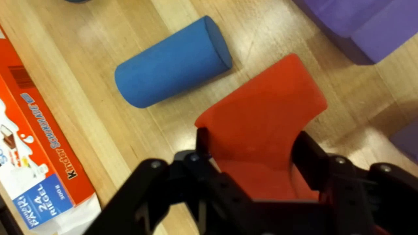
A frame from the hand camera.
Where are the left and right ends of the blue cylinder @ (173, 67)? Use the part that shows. (121, 95) and (224, 39)
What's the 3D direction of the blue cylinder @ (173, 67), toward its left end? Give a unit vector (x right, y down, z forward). [-0.86, 0.36, 0.36]
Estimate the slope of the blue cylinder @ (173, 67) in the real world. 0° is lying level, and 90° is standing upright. 0 deg
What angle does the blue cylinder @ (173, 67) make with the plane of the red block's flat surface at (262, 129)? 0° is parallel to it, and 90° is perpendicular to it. 12 deg
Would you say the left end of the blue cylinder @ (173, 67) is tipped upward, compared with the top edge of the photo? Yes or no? no
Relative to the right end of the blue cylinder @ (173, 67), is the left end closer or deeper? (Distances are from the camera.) deeper
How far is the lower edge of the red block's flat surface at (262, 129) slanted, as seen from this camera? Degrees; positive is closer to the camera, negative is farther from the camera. -7
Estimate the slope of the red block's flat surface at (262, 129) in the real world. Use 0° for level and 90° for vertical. 12 deg
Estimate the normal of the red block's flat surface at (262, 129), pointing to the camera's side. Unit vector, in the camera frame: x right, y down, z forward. [-0.14, 0.08, -0.99]
